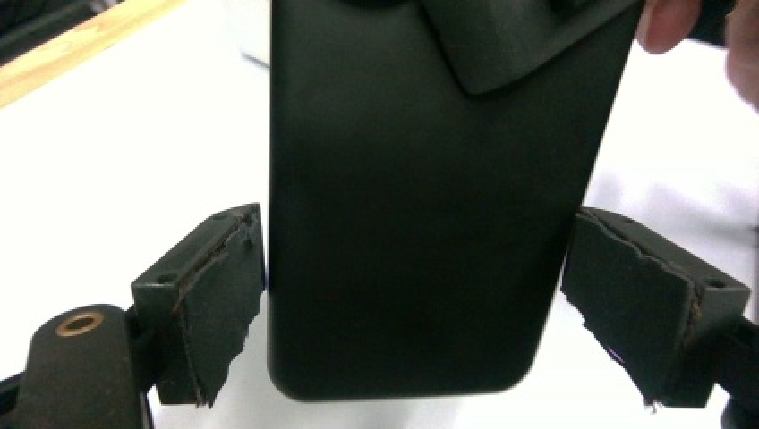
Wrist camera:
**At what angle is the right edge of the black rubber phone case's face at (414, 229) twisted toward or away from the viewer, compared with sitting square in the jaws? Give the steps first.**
Normal (right, down, forward): [0.09, 0.33, -0.94]
Line between the fingertips: [1.00, 0.00, 0.00]
Result: away by 5°

